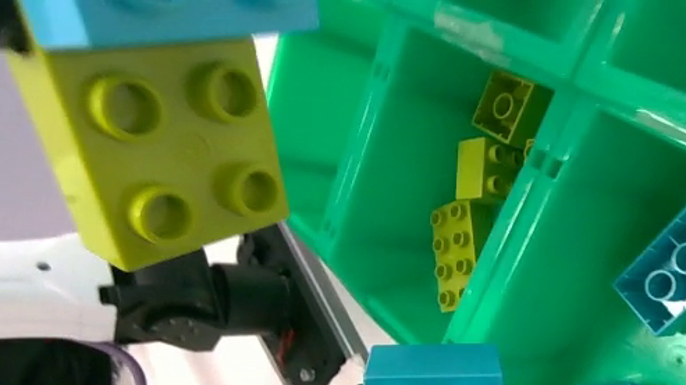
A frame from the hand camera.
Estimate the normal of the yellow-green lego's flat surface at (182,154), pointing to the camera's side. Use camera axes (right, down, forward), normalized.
(0.50, 0.21, -0.84)
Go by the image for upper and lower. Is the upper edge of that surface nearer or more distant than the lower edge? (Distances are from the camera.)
nearer
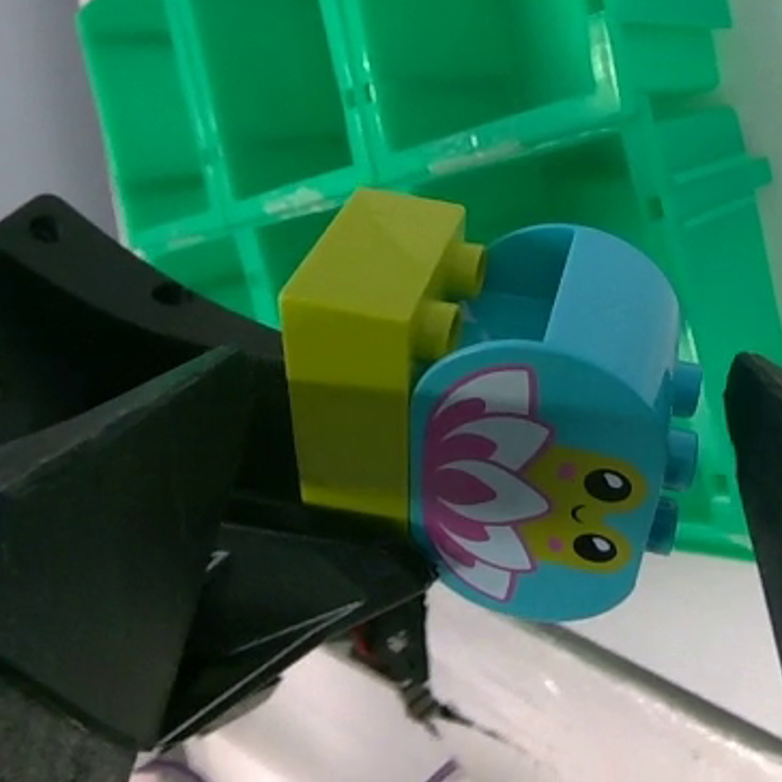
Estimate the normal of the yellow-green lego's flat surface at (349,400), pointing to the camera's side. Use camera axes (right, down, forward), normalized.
(-0.34, 0.63, -0.70)
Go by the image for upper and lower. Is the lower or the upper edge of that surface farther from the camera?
the lower edge
